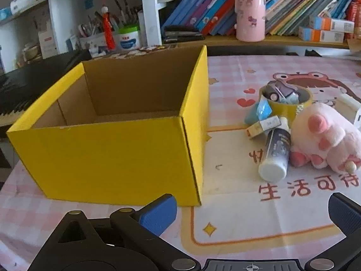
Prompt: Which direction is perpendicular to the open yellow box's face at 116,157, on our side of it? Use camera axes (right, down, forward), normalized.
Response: (-0.09, 0.61, -0.79)

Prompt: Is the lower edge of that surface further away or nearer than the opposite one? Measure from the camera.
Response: Further away

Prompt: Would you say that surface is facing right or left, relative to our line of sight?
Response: Left

